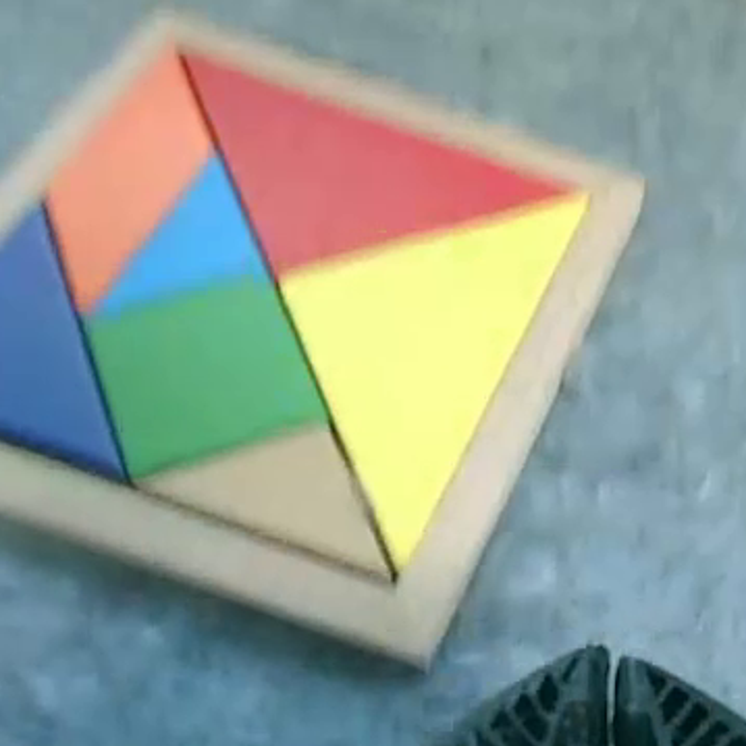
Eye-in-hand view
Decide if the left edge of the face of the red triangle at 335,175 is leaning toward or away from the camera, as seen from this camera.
away from the camera
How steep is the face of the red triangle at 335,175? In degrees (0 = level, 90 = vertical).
1 degree
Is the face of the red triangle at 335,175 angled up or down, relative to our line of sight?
up
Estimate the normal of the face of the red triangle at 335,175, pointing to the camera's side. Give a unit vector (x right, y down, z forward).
[-0.11, -0.55, -0.83]
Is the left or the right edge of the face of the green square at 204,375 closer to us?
the right edge
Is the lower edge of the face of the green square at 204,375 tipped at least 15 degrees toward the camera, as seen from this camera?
yes
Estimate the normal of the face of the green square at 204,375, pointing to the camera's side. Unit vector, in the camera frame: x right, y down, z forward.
[-0.11, -0.54, -0.83]
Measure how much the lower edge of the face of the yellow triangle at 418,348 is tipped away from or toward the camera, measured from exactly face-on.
toward the camera by 34 degrees
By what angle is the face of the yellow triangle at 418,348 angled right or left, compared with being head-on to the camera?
left by 4 degrees
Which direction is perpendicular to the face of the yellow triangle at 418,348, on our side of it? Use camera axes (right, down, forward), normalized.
[-0.09, -0.53, -0.84]
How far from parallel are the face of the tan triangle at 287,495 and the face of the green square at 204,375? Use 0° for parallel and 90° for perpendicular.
4 degrees
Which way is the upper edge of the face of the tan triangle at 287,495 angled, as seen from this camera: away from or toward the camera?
away from the camera
